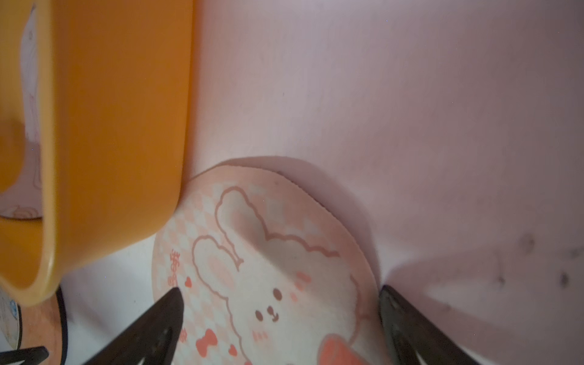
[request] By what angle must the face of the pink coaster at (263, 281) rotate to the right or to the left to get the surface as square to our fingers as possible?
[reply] Turn it 26° to the right.
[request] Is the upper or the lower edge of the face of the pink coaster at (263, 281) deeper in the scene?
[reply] The lower edge.
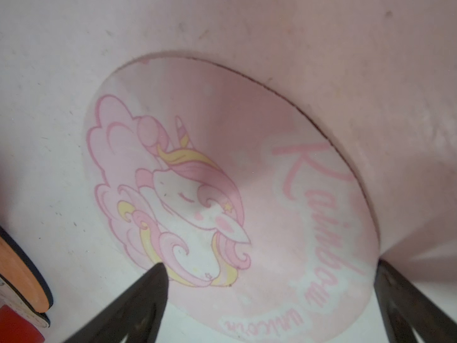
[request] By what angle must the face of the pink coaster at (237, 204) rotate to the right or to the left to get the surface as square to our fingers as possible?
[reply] Turn it 19° to the right.
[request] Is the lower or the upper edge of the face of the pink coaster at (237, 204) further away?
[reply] The lower edge.
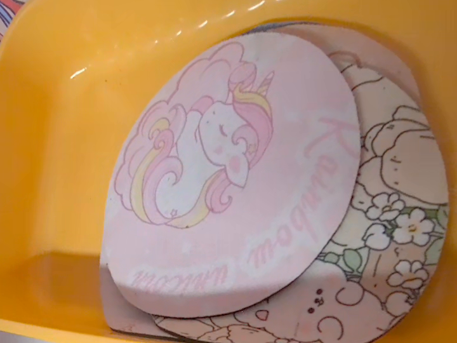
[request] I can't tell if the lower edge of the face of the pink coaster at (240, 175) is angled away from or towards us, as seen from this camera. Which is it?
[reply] Towards us.
